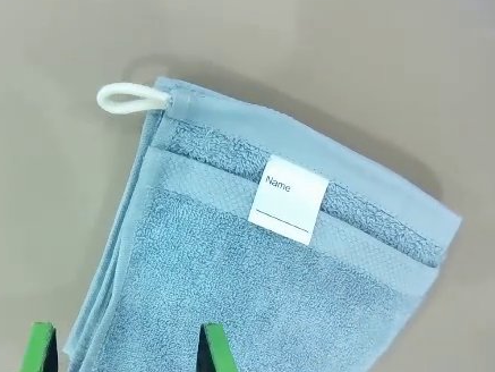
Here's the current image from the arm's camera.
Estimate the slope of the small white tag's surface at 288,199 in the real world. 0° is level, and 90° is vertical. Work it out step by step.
Normal (right, down, forward): x=0.05, y=0.26, z=-0.97
Up: x=0.04, y=0.30, z=-0.95
Result: 3 degrees
